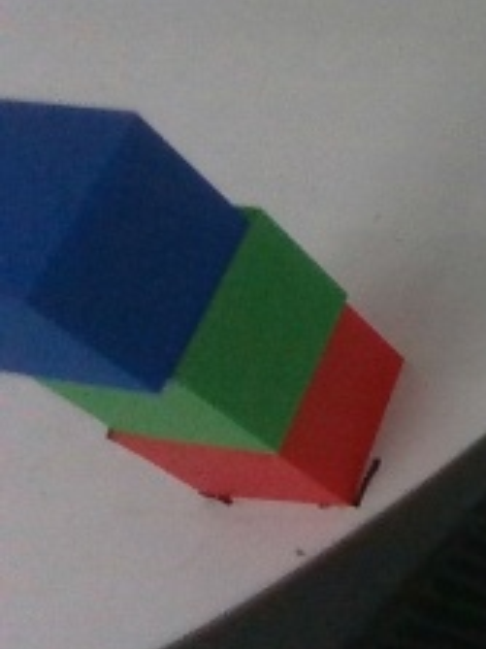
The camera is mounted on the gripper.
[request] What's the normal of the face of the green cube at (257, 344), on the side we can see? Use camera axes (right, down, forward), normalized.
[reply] x=0.78, y=0.13, z=-0.61
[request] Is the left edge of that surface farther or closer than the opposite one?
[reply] Closer.
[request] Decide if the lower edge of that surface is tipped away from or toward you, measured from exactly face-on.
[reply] Away.
